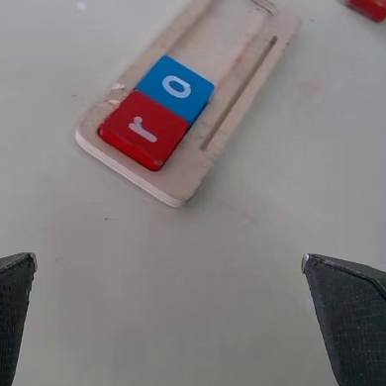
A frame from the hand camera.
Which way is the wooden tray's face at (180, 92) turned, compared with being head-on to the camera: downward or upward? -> Upward.
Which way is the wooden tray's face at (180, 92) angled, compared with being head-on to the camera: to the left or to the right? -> To the right.
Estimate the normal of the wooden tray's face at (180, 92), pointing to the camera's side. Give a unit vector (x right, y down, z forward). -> [0.38, -0.51, -0.77]
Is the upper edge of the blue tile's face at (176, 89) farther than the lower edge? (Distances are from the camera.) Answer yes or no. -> Yes.
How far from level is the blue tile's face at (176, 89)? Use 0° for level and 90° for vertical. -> 1°.
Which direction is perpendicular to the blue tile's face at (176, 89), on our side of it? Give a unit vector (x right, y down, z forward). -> [0.38, -0.50, -0.78]
